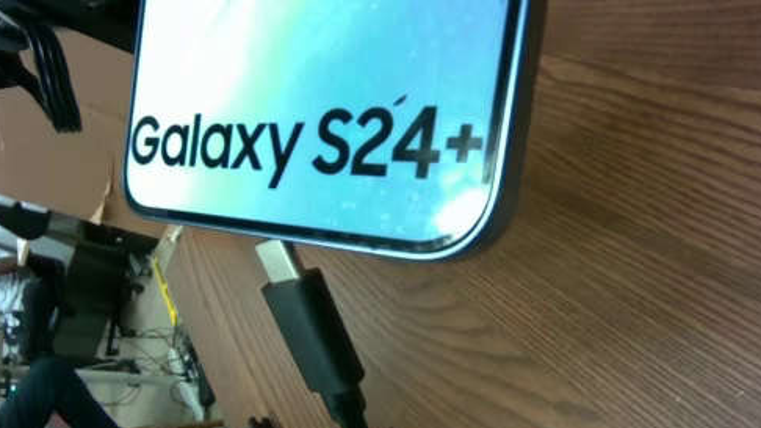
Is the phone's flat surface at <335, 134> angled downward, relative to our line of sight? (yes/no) no
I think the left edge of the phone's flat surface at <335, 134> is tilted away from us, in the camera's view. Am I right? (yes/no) yes
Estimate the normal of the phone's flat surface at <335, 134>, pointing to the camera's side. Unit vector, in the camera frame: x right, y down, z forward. (-0.52, -0.13, -0.85)
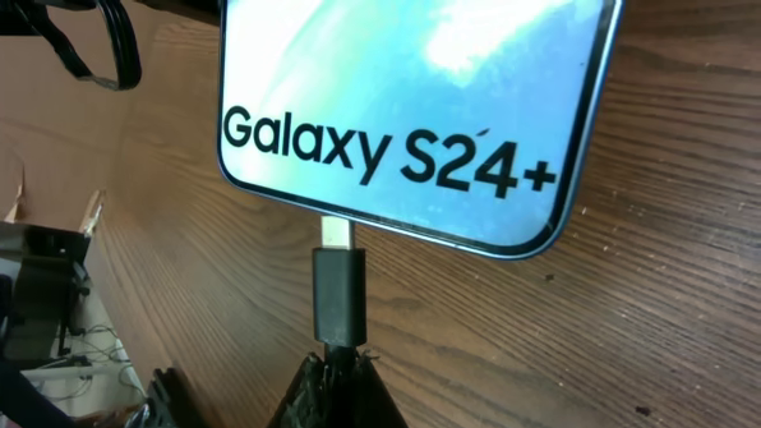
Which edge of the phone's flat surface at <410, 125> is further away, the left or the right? left
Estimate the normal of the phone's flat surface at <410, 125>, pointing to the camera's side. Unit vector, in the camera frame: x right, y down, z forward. (-0.44, 0.14, -0.89)
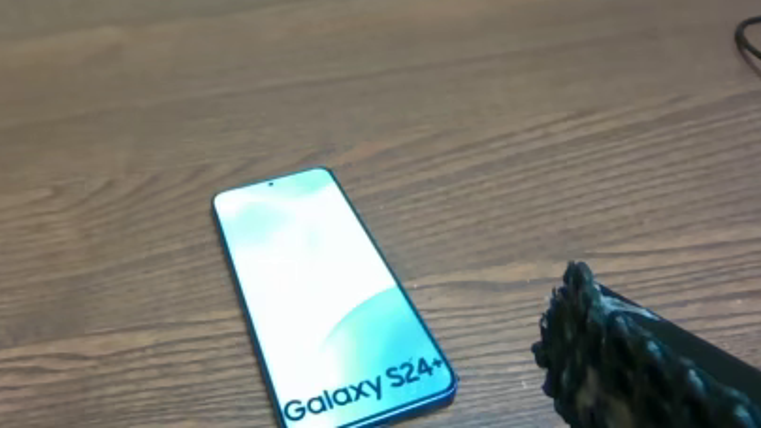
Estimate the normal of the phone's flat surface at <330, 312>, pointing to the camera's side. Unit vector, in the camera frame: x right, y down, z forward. (0.00, -0.72, -0.69)
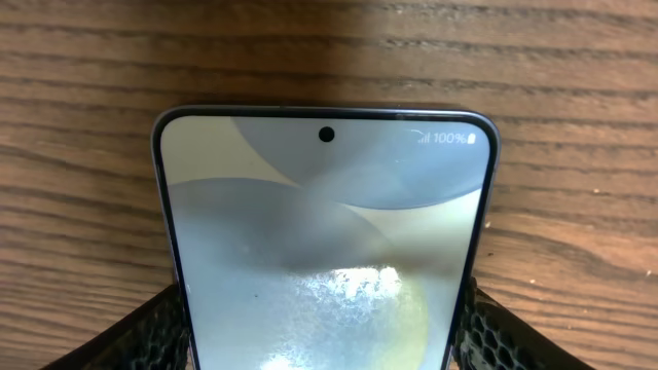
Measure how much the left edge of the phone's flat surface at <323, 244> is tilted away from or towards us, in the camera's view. towards by 1°
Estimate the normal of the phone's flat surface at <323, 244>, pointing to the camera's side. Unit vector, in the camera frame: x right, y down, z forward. (0.02, 0.38, -0.93)
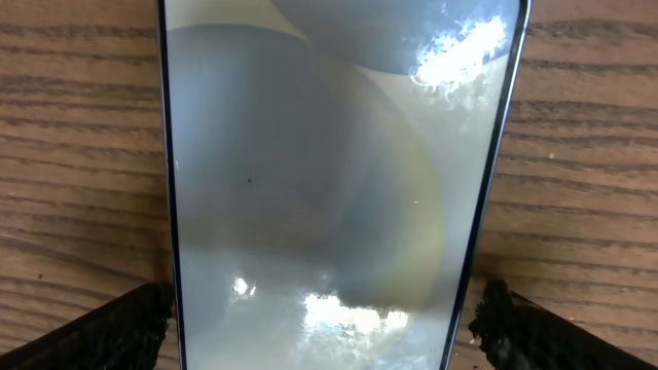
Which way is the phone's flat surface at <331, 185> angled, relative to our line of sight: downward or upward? down
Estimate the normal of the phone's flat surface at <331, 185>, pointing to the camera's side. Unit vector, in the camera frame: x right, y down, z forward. (-0.01, 0.27, -0.96)
